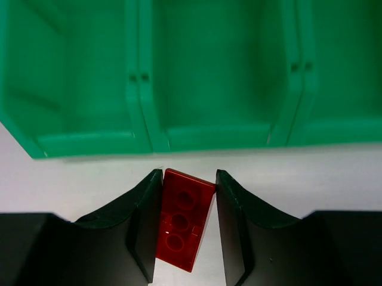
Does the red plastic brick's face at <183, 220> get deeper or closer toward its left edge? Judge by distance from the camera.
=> Deeper
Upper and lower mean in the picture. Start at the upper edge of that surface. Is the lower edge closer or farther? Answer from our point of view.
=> Farther
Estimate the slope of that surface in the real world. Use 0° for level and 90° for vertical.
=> 16°
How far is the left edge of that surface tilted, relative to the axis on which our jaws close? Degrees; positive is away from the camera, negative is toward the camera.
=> 11
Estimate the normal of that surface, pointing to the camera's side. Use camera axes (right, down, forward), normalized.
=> (-0.21, 0.15, -0.97)
